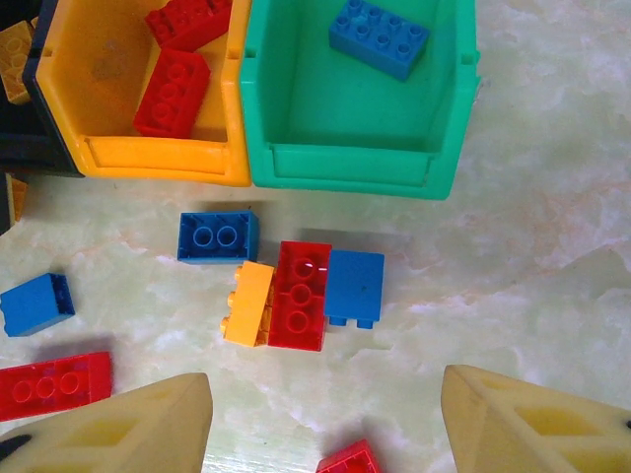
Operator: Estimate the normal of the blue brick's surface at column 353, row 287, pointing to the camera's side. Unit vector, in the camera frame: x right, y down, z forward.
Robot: (-0.12, -0.22, -0.97)
